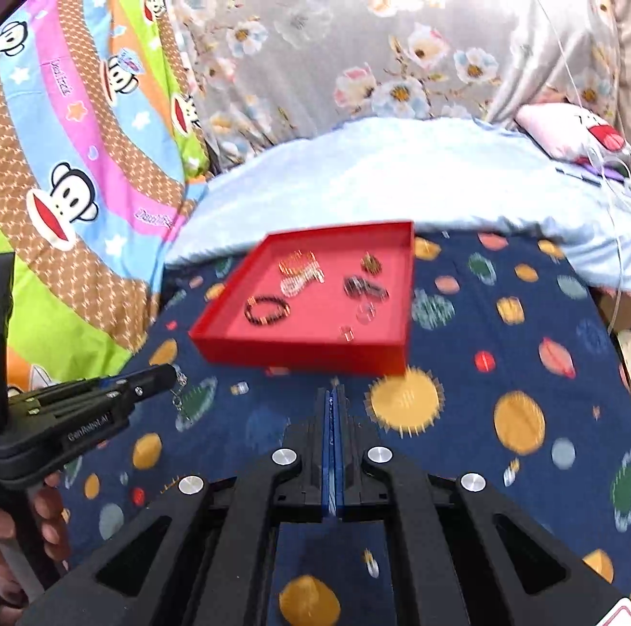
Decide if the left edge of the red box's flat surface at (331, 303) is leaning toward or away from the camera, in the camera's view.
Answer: away from the camera
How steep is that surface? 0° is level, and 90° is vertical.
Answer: 1 deg
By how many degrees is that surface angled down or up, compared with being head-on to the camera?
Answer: 50 deg up
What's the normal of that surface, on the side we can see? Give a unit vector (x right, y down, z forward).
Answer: (-0.25, -0.72, -0.64)
